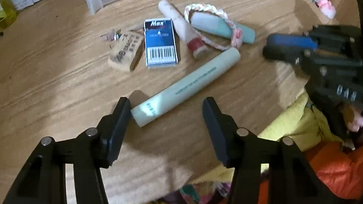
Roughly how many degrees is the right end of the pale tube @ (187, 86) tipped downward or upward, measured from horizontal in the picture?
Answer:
34 degrees up
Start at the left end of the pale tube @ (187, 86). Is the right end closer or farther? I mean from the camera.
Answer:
farther
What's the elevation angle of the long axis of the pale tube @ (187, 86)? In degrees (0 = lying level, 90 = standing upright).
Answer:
1 degree
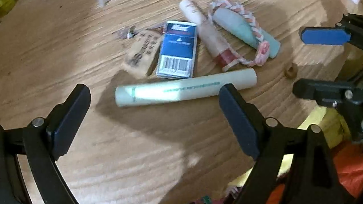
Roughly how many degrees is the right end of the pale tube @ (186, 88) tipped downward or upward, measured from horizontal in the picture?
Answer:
10 degrees up
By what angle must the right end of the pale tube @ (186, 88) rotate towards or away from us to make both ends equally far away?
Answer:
turn it 6 degrees towards us
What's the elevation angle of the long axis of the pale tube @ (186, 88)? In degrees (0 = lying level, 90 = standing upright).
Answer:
1 degree
